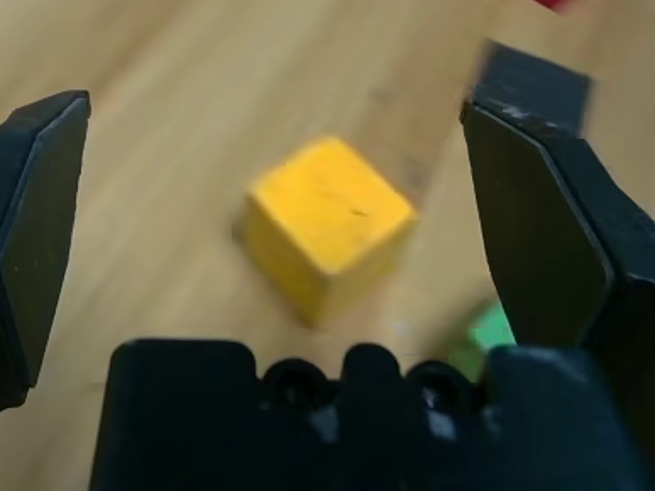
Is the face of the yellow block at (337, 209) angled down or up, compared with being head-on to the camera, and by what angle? 34° up.
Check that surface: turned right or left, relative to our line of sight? Right.
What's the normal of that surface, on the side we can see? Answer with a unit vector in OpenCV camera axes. x=0.11, y=-0.50, z=-0.86
